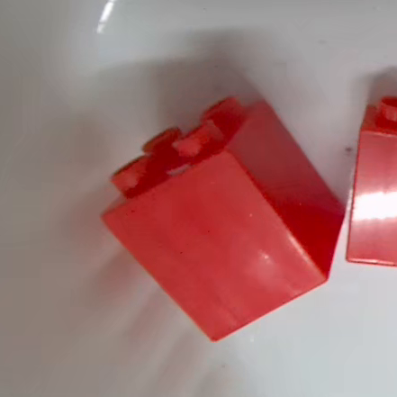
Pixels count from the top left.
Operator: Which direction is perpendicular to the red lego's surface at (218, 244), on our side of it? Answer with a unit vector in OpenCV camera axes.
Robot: (-0.30, 0.50, -0.81)
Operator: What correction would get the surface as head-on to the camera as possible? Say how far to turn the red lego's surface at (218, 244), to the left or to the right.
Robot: Turn it 19° right
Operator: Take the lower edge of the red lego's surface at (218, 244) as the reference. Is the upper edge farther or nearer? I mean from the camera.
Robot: Nearer
